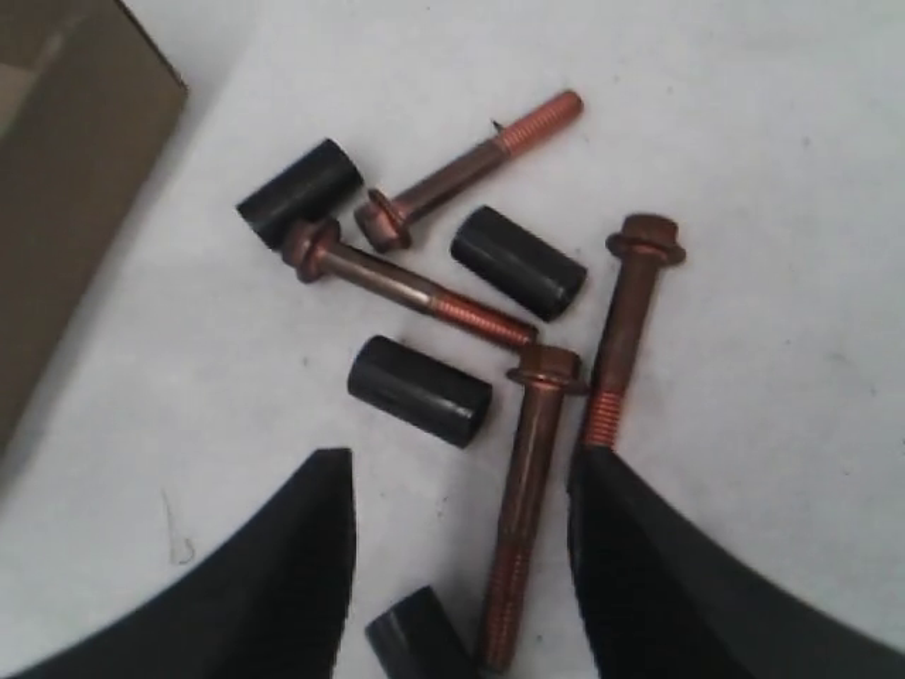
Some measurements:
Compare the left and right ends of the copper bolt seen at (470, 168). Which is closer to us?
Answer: left
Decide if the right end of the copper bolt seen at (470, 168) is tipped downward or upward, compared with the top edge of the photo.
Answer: up
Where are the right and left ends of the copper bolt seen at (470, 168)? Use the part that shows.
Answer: (580, 99) and (364, 234)
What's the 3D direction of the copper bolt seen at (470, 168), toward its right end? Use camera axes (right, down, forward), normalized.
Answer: (0.83, -0.55, 0.12)
